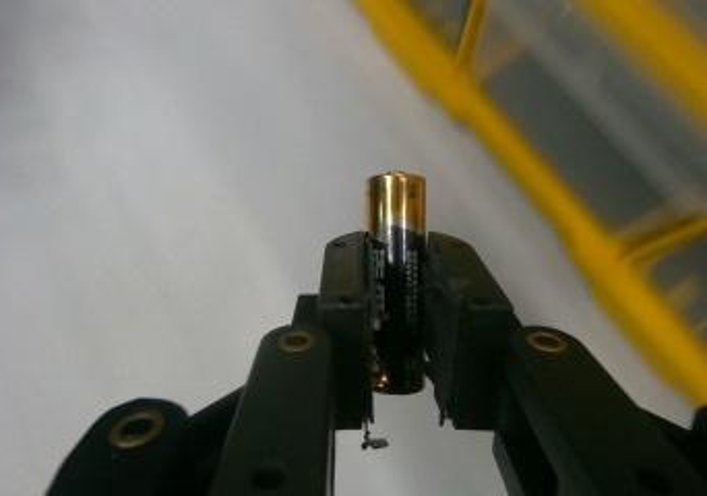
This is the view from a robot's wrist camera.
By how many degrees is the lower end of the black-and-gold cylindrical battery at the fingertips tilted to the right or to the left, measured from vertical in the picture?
1° right

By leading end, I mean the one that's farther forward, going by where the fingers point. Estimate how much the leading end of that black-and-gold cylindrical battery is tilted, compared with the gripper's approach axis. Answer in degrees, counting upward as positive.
75

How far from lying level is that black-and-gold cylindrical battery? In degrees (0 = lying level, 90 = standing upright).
18°

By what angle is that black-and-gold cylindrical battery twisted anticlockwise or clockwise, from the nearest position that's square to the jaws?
2° anticlockwise

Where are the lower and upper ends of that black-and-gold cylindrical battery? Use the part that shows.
column 400, row 393 and column 394, row 172

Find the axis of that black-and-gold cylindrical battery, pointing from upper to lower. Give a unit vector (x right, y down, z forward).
(0.03, 1.00, 0.05)

